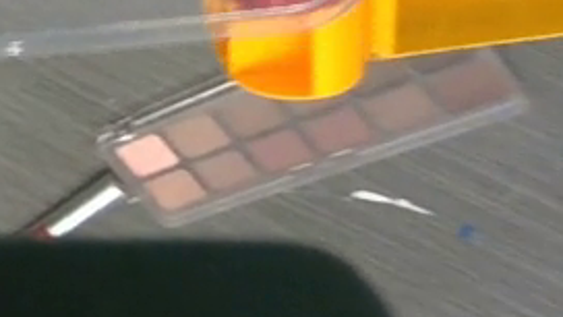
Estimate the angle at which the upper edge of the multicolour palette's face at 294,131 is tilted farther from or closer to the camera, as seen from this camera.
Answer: 40° closer
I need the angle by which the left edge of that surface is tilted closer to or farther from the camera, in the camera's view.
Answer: 12° closer
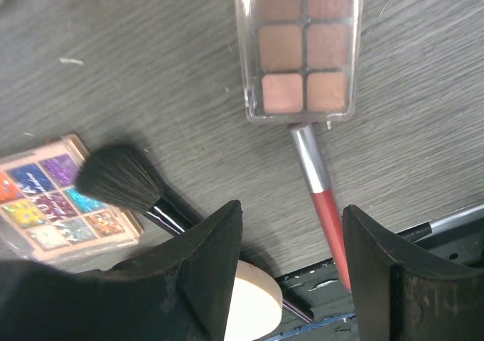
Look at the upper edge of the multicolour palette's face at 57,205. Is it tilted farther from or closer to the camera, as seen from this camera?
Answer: Closer
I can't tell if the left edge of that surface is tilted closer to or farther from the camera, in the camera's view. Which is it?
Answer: Farther
